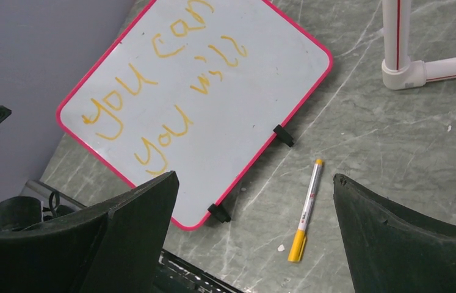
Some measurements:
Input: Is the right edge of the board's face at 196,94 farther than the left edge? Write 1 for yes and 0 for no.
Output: 0
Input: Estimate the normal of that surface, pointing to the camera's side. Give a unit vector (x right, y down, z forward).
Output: (-0.12, -0.03, -0.99)
